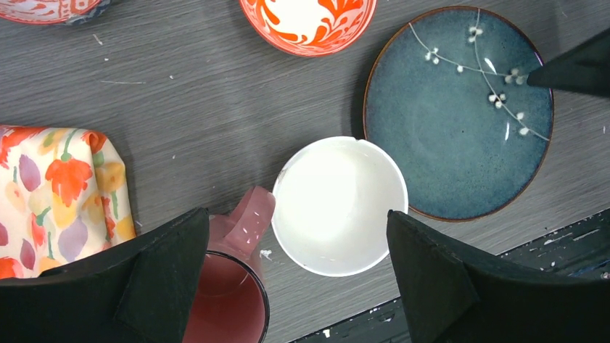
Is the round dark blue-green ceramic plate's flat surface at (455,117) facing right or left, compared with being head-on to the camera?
right

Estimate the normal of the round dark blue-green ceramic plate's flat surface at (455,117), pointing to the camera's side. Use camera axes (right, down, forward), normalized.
(0.16, 0.06, -0.98)

